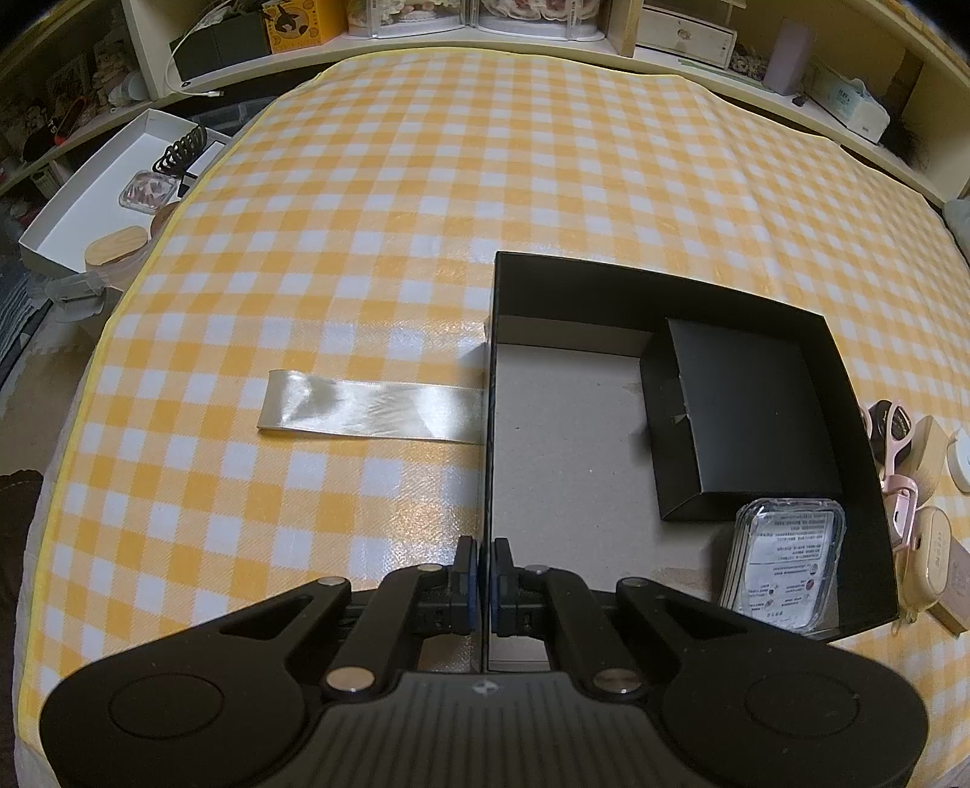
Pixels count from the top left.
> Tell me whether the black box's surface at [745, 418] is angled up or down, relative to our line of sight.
up
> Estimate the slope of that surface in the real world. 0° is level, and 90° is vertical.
3°
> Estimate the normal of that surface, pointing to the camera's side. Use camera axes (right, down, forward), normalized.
x=0.06, y=-0.51, z=-0.86
